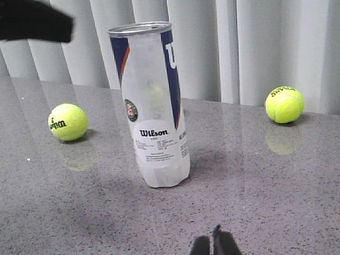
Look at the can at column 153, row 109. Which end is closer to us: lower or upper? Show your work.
Ends: upper column 136, row 23; lower column 168, row 187
Axis, lower to upper (right, down, forward): [-0.15, -0.88, -0.45]
Result: Upper.
